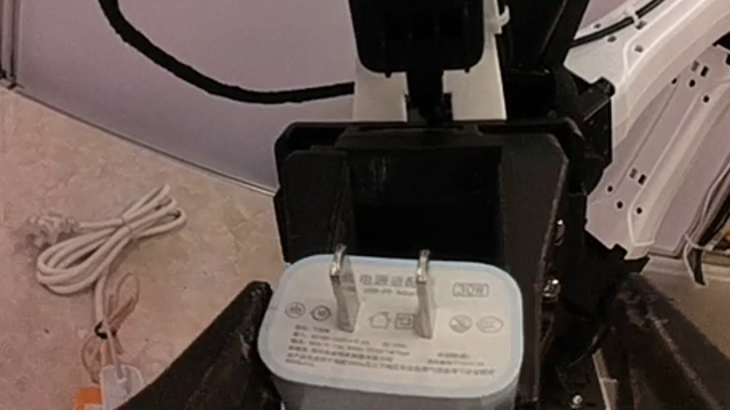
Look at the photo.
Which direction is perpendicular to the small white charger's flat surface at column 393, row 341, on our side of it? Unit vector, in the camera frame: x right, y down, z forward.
x=-0.11, y=-0.65, z=-0.75

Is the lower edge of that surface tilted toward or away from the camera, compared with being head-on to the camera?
toward

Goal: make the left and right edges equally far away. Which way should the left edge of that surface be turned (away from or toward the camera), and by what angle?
turn it toward the camera by 6°

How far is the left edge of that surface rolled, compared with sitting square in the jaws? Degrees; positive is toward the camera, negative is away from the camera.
0

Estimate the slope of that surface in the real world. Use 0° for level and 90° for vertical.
24°

